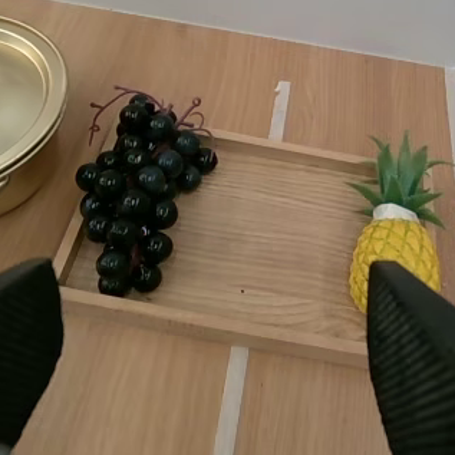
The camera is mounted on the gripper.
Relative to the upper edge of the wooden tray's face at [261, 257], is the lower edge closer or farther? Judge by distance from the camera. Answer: closer
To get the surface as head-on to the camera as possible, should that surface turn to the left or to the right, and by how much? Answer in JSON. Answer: {"turn": "left", "degrees": 6}
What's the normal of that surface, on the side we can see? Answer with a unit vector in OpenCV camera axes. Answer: x=0.04, y=-0.48, z=-0.88
